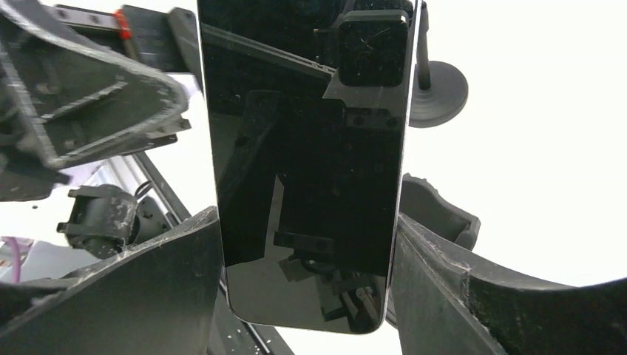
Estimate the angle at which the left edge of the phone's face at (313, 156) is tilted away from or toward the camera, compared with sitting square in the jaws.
5 deg away from the camera.
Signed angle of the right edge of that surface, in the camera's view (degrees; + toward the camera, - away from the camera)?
5
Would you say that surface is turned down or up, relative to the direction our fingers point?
Up.
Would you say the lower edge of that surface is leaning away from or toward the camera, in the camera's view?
Away from the camera.
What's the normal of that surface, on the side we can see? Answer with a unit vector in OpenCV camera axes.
(-0.08, 0.34, -0.94)
